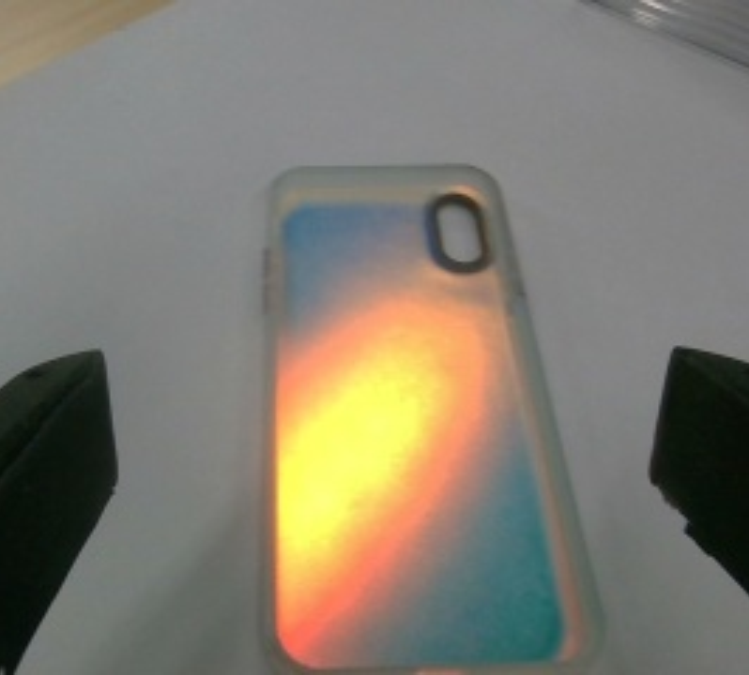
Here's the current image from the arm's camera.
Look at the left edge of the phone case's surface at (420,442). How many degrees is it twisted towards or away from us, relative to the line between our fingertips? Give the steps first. Normal (right, down, forward): x=0.11, y=-0.52, z=-0.85
Line between the fingertips: x=1.00, y=0.00, z=0.09
Result: towards us by 2°
